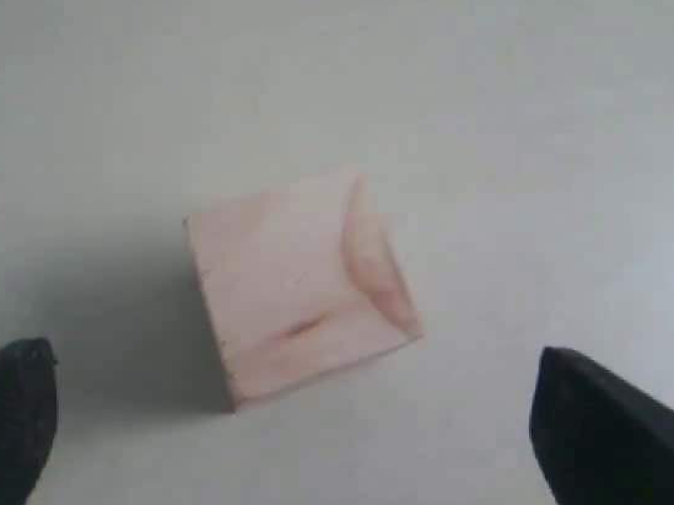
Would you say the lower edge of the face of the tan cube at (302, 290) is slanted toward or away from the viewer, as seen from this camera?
Toward
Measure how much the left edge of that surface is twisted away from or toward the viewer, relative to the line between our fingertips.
5° toward
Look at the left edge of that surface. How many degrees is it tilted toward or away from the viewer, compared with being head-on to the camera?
5° toward
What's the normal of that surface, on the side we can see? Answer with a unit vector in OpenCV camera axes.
[0.14, -0.27, -0.95]
